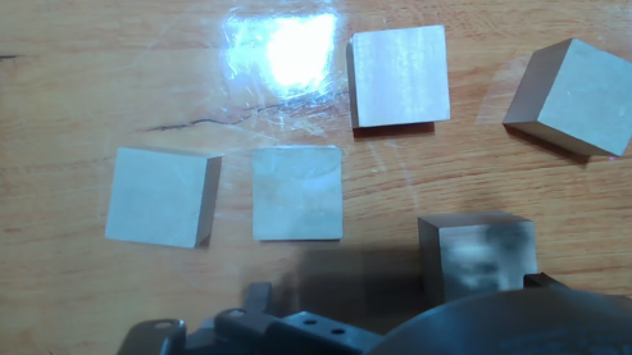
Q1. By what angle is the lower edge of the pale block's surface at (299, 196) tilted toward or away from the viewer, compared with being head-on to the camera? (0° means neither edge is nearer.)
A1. Away from the viewer by 8 degrees

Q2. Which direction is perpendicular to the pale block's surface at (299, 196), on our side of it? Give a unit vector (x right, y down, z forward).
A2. (0.02, 0.11, -0.99)

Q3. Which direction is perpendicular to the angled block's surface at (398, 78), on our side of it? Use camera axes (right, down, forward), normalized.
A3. (0.01, 0.07, -1.00)

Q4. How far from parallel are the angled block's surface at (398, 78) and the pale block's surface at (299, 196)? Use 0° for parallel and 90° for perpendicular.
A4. 2 degrees

